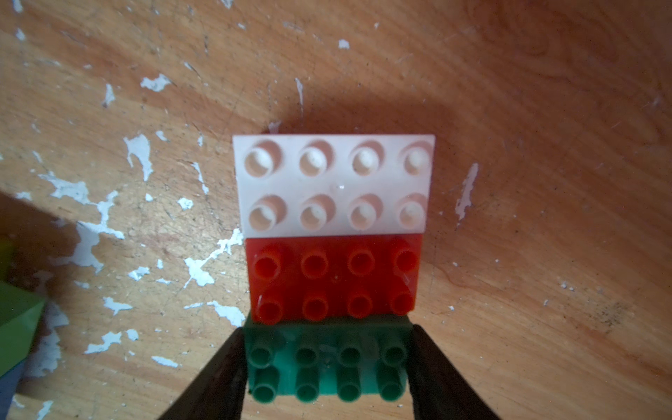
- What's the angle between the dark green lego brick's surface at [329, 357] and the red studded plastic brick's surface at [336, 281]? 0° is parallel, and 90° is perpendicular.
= 3°
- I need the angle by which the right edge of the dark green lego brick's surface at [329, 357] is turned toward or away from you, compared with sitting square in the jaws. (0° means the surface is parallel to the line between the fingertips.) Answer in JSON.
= {"direction": "away", "degrees": 1}
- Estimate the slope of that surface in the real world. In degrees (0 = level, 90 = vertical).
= 4°
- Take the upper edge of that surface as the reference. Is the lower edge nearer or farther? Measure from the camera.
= farther
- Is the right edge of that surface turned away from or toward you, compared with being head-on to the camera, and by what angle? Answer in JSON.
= {"direction": "away", "degrees": 1}
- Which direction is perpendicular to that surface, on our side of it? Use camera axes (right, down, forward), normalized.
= (0.04, 0.23, -0.97)
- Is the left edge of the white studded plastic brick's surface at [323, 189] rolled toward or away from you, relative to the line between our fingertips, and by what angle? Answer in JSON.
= {"direction": "toward", "degrees": 4}
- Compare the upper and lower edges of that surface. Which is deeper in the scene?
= lower
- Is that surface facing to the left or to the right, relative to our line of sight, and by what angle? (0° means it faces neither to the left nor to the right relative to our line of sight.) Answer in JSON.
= {"direction": "right", "degrees": 2}
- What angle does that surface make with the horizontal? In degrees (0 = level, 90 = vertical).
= 2°
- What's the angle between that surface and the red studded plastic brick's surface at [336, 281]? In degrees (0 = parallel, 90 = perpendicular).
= 2°
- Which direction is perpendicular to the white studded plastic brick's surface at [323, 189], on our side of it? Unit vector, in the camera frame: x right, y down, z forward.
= (0.09, 0.23, -0.97)
